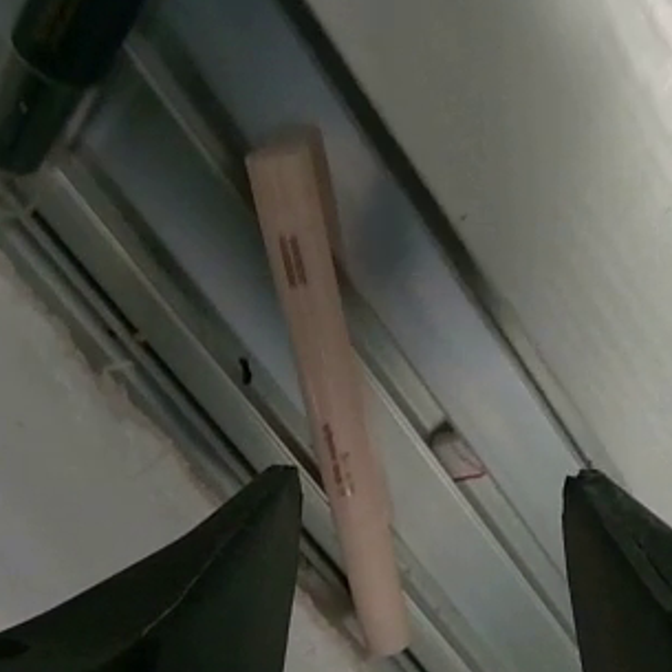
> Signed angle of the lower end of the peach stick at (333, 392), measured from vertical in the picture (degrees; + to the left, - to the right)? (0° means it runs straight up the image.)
-13
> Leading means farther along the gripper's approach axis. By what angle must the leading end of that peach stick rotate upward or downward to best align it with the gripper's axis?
Turn it 67 degrees downward
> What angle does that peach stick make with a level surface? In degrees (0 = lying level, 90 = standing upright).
1 degree
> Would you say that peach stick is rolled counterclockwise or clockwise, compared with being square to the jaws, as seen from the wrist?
Counterclockwise
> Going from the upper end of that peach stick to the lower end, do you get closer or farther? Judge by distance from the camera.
Farther
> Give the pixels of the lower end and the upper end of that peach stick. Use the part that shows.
(395, 653) and (273, 132)
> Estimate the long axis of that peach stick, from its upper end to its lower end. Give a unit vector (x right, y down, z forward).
[0.20, 0.90, 0.39]
